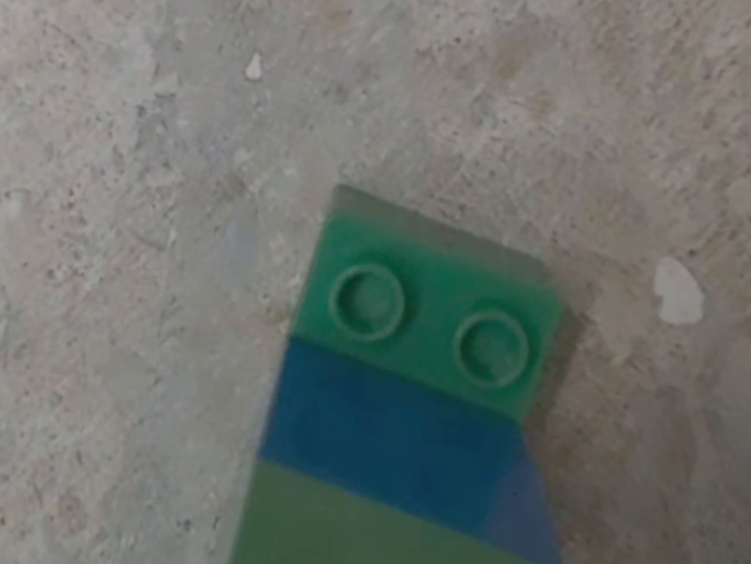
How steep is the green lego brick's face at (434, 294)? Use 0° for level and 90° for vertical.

17°

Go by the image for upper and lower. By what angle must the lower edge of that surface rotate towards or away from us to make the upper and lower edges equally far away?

0°

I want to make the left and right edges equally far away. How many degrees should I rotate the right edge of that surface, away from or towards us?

Turn it towards us by 4°

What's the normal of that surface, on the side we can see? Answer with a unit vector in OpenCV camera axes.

x=0.03, y=-0.01, z=-1.00

